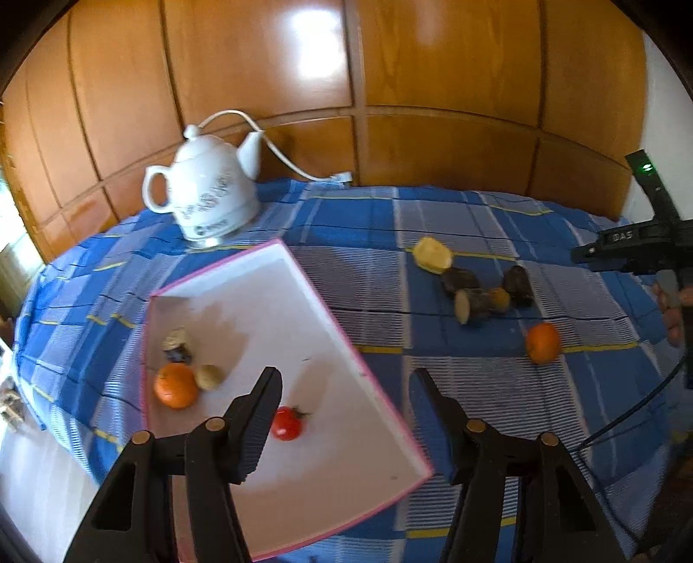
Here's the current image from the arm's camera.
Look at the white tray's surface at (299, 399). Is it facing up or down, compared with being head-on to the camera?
up
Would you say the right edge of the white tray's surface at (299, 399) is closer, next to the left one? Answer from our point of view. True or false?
true
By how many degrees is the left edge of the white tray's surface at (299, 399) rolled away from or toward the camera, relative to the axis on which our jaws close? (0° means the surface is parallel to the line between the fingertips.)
away by 5°
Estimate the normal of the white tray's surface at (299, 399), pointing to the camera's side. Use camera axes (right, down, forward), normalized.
[-0.07, -0.74, -0.67]
